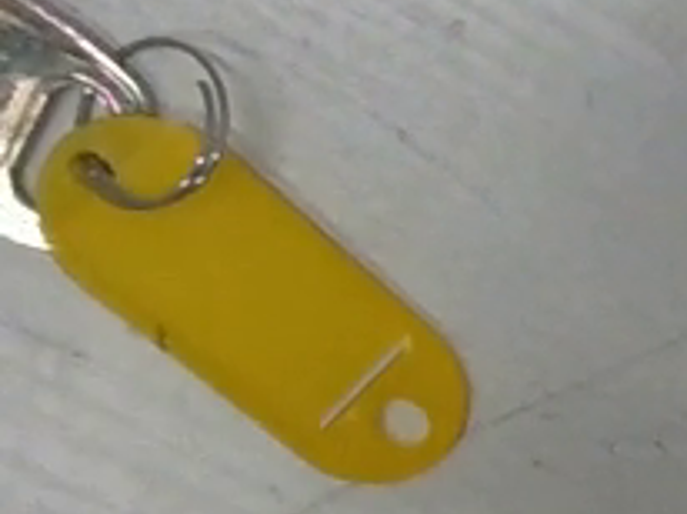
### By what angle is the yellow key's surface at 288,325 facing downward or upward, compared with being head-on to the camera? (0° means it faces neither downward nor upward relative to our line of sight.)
Down by 12°

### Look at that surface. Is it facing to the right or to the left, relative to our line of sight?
Left

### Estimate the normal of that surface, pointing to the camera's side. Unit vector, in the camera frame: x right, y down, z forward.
[-0.20, 0.15, -0.97]

